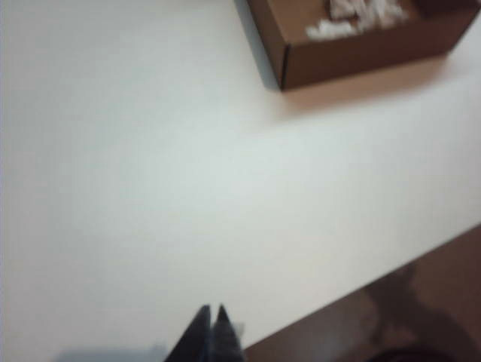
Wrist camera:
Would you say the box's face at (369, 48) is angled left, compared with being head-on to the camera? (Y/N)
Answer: N
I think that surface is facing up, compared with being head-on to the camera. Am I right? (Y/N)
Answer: N
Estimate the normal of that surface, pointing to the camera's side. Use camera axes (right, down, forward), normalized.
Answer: x=0.24, y=0.89, z=-0.38
